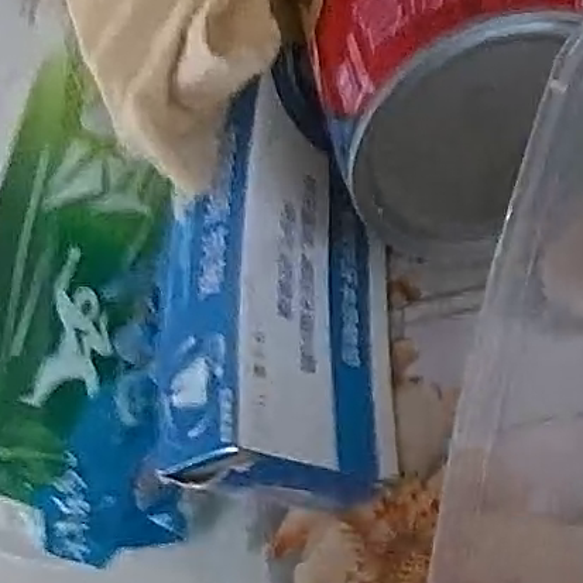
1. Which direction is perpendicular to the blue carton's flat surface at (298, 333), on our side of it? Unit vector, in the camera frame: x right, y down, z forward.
(0.63, -0.29, -0.72)
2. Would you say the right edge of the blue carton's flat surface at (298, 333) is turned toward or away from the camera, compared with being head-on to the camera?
Away.
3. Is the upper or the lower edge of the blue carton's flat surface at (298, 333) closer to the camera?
Lower.
